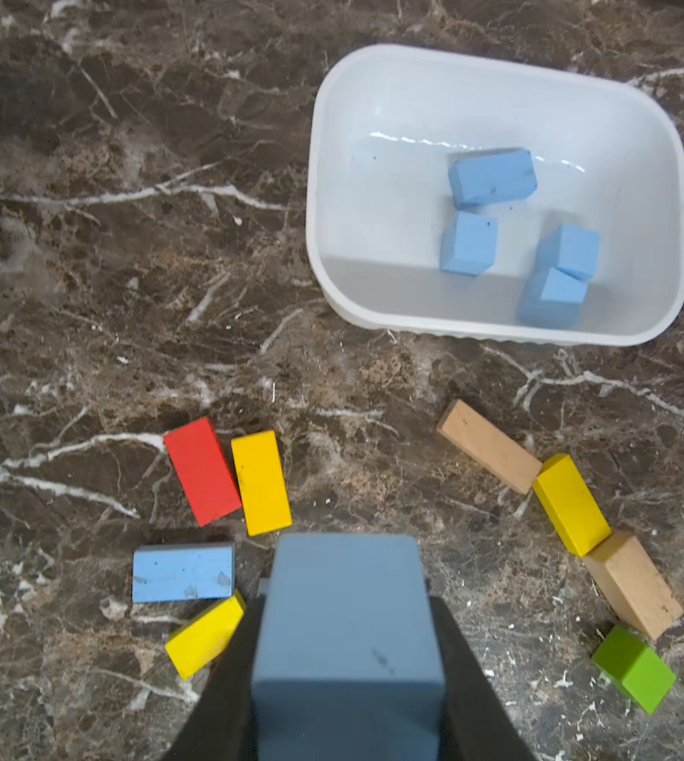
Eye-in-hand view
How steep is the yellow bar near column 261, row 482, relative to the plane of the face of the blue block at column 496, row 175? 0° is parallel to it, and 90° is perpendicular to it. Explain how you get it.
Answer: Ends: upper column 250, row 434; lower column 271, row 531
Axis, lower to upper (right, down, forward): [-0.24, -0.97, 0.07]
Other normal: [0.13, -0.08, -0.99]
Result: 1 degree
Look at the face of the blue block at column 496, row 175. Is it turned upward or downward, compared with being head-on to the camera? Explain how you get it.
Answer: Normal (right, down, forward): [0.13, -0.08, -0.99]
Result: upward
